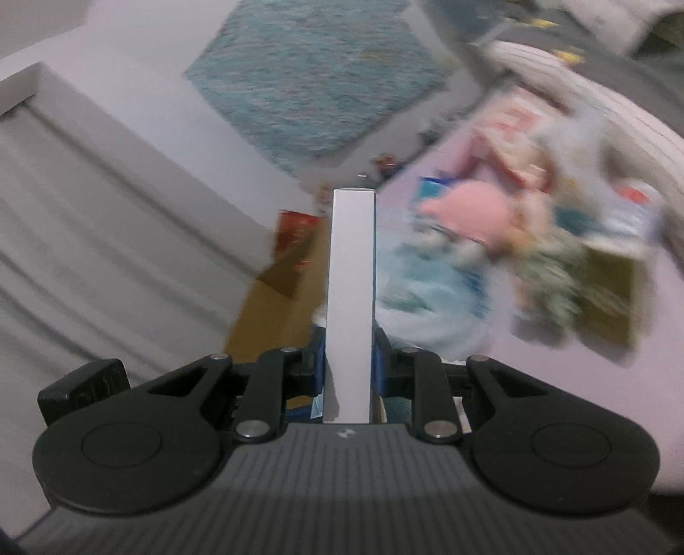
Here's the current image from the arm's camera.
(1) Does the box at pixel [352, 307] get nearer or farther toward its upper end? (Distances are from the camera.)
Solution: farther
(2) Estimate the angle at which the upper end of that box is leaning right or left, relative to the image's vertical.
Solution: right by 3 deg
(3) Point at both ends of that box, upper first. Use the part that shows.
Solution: [358, 188] and [346, 424]
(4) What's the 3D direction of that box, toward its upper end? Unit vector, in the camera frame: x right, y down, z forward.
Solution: [0.06, -0.97, 0.22]
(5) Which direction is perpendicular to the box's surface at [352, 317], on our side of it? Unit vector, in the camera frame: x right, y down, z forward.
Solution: [-0.05, -0.22, -0.97]
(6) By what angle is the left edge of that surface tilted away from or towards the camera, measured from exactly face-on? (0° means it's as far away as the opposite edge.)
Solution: away by 1 deg
